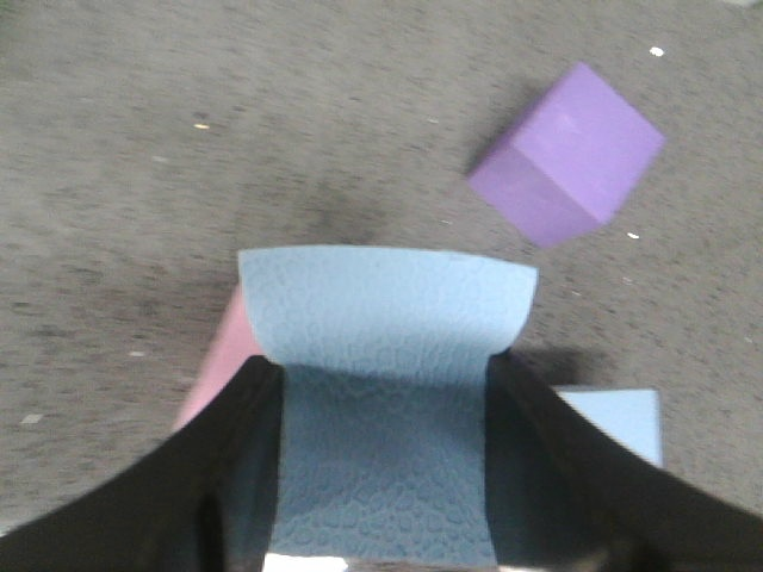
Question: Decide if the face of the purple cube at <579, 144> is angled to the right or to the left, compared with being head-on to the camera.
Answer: to the right

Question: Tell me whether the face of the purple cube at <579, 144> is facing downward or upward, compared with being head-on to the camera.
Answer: upward

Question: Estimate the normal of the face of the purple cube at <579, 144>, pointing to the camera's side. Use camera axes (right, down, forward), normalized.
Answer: x=0.24, y=-0.14, z=-0.96

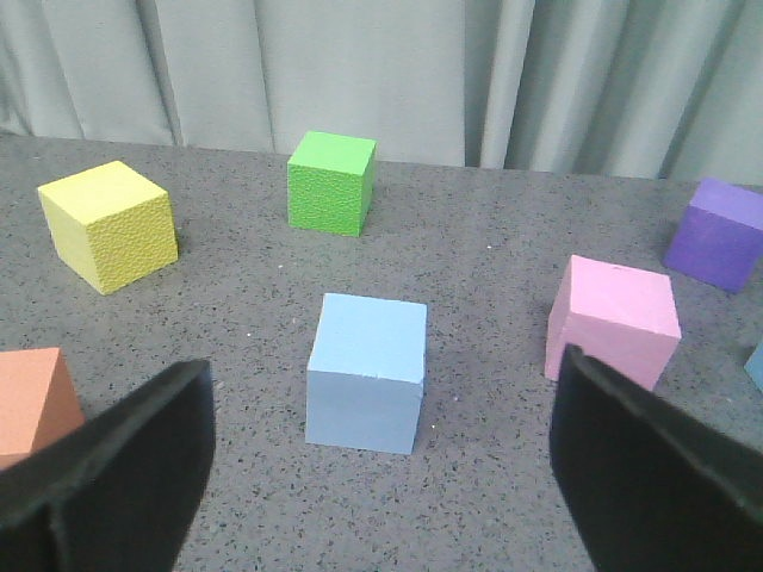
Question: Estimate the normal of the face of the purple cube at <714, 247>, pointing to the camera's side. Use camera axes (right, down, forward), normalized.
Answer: x=-0.59, y=0.50, z=-0.63

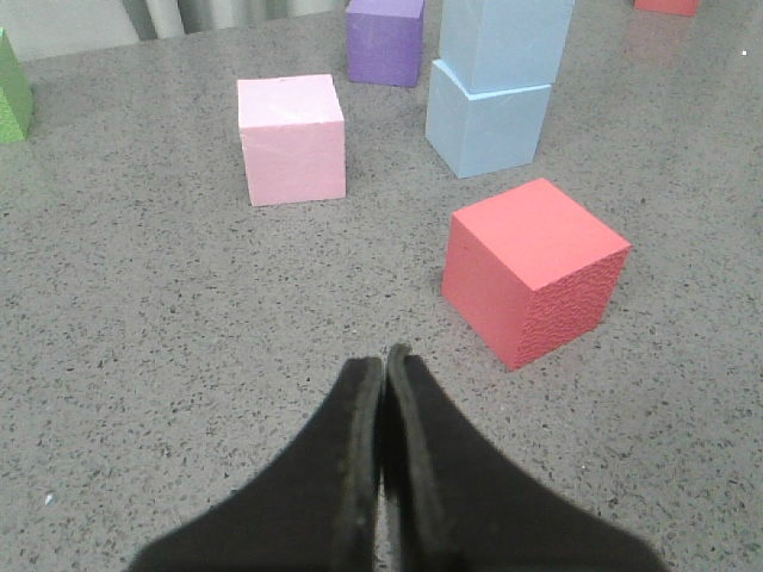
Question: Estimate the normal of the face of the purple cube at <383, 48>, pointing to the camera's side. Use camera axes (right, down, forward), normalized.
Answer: x=-0.17, y=0.73, z=-0.66

